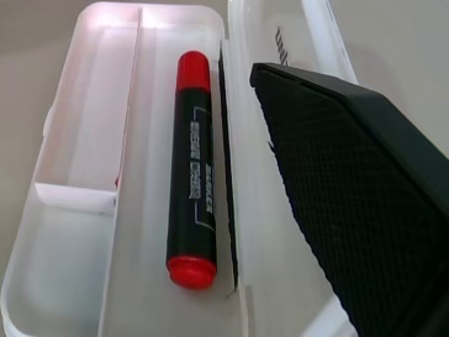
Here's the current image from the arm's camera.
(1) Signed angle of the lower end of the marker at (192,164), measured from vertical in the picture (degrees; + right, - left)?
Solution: -1
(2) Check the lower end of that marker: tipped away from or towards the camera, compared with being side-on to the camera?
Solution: towards the camera
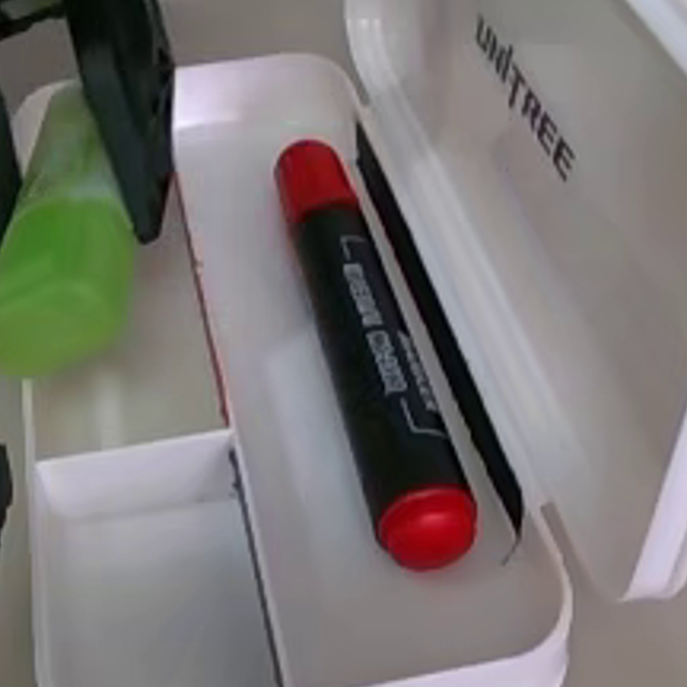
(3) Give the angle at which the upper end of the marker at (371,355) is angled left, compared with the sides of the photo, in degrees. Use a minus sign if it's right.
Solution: 18
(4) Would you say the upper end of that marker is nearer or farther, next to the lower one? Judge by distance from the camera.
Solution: farther
